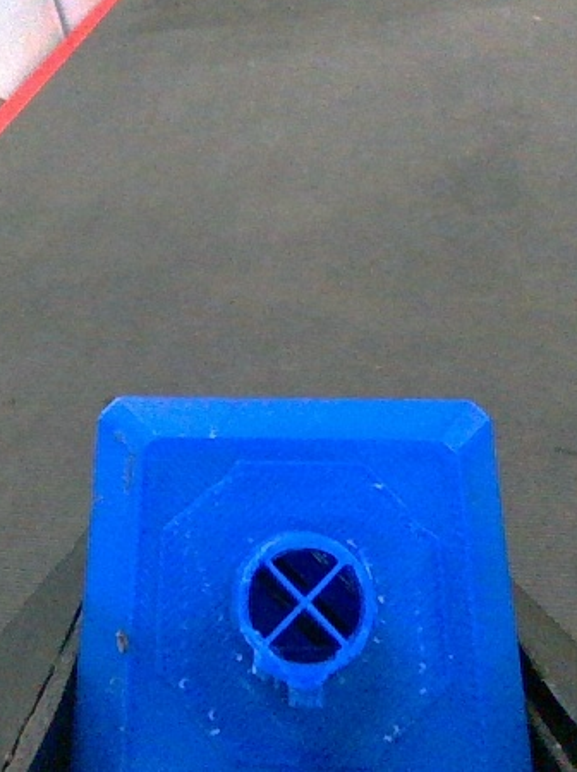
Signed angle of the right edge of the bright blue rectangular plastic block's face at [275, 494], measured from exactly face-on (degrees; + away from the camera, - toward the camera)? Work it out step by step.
Normal (right, down, forward): x=0.08, y=-0.23, z=-0.97
Result: 4
